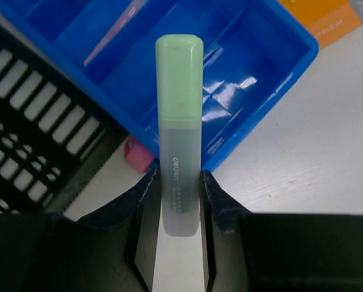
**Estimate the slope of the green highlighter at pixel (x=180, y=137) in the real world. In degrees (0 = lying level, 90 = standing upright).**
18 degrees

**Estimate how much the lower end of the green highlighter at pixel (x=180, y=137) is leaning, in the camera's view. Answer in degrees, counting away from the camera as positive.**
19

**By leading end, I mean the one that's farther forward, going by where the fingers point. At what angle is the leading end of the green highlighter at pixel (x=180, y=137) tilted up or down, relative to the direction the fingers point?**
Up by 58 degrees

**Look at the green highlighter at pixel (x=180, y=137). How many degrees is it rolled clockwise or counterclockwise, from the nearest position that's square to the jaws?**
Clockwise by 1 degree

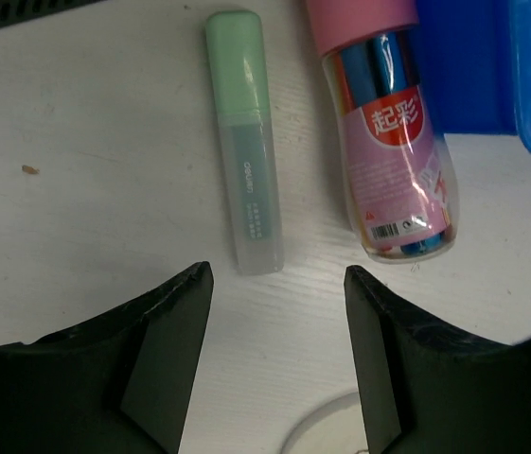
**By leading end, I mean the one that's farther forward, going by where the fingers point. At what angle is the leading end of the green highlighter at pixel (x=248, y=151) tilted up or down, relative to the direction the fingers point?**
Up by 57 degrees

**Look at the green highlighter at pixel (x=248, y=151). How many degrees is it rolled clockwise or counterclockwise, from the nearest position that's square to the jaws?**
Counterclockwise by 6 degrees

